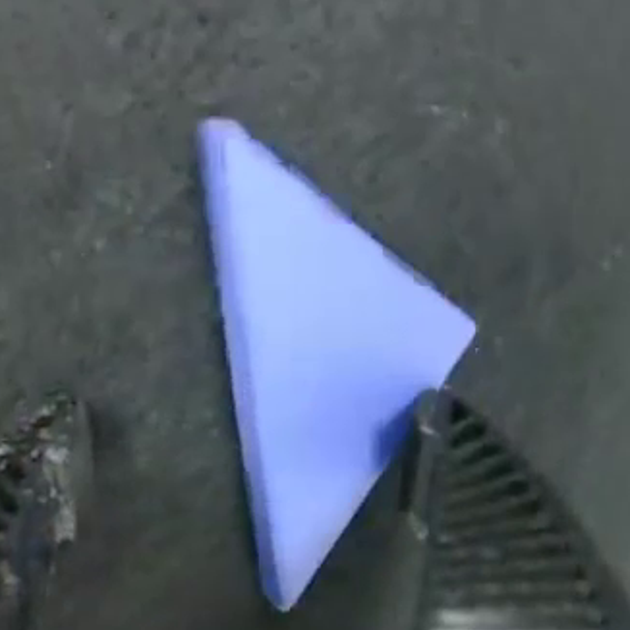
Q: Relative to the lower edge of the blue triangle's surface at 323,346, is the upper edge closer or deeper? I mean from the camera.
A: closer
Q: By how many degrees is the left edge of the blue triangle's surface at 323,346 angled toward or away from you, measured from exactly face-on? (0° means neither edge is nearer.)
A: 29 degrees toward me
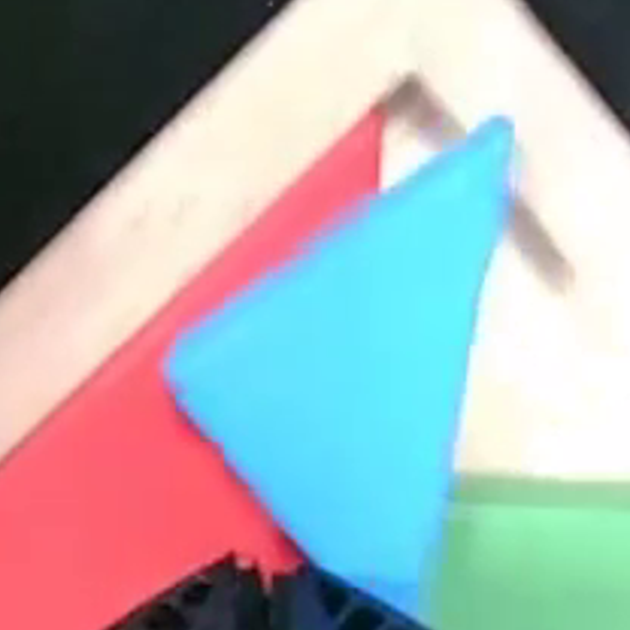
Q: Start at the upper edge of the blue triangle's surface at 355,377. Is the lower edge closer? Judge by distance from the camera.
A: no
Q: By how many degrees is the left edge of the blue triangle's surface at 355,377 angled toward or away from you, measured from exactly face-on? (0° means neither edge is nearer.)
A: 7 degrees away from me
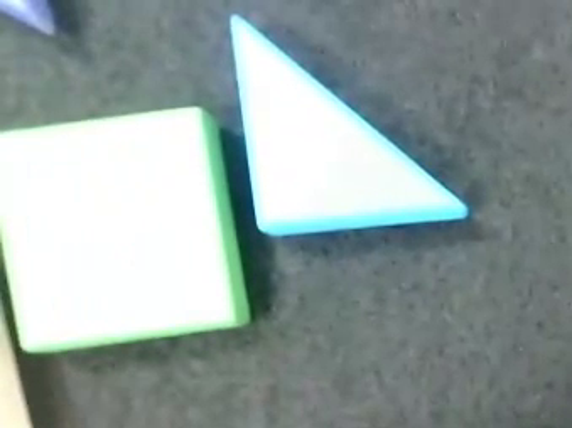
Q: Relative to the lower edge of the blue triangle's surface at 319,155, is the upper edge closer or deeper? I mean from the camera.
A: deeper
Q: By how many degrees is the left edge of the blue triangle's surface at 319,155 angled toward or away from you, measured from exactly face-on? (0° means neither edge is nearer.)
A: 11 degrees away from me
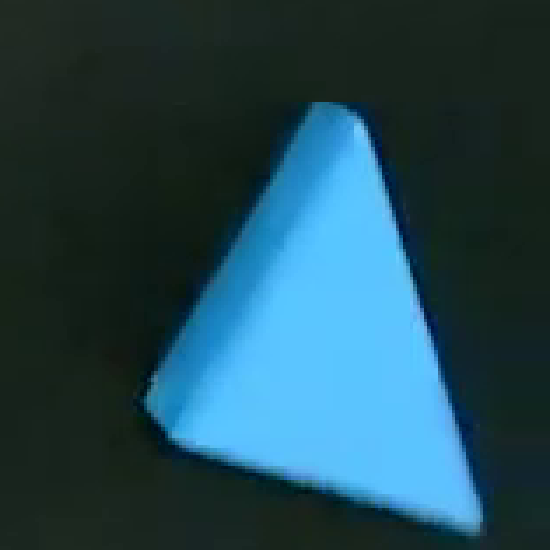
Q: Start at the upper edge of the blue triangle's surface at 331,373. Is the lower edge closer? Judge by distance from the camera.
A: no
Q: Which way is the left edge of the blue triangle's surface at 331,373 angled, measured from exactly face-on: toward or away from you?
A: toward me
